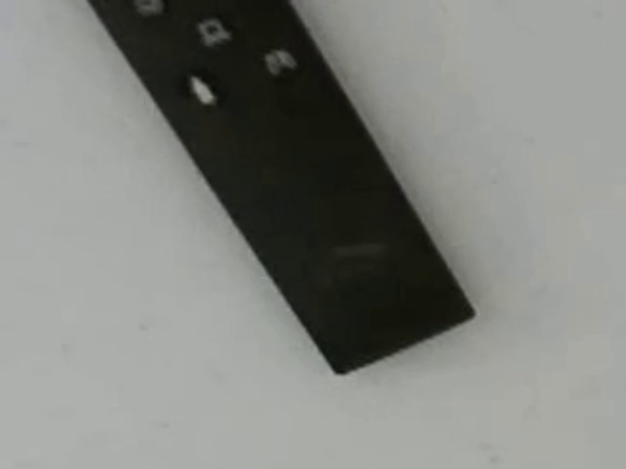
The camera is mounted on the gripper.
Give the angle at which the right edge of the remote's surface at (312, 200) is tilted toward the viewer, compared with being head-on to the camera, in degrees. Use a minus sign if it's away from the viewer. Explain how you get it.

Normal (right, down, forward): x=0.09, y=-0.03, z=-1.00
Result: -5

